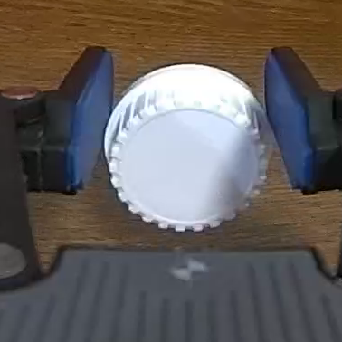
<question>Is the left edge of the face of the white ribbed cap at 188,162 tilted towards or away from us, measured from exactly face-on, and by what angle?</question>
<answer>away by 1 degree</answer>
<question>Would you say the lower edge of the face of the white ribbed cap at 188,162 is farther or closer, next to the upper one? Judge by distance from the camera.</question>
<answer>farther</answer>
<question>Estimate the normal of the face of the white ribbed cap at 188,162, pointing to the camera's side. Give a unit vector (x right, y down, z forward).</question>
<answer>[-0.03, 0.41, -0.91]</answer>
